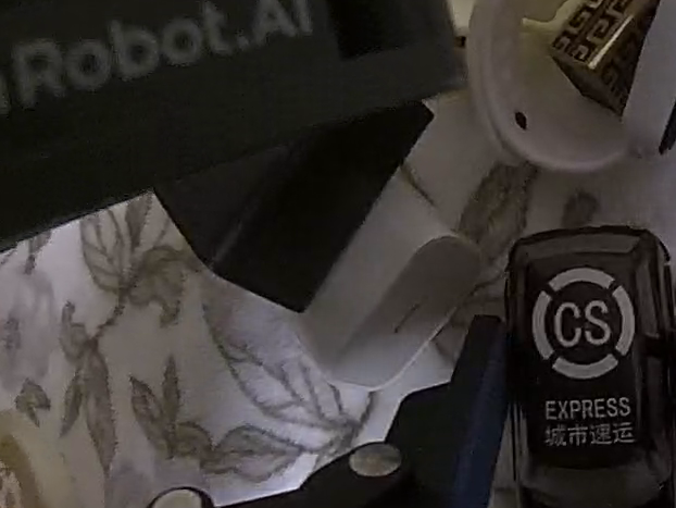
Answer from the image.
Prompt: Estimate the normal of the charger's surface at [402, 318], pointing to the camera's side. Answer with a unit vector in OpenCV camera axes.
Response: x=0.49, y=0.60, z=-0.63

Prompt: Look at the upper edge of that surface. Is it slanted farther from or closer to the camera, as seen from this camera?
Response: closer

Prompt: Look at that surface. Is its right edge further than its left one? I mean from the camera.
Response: yep

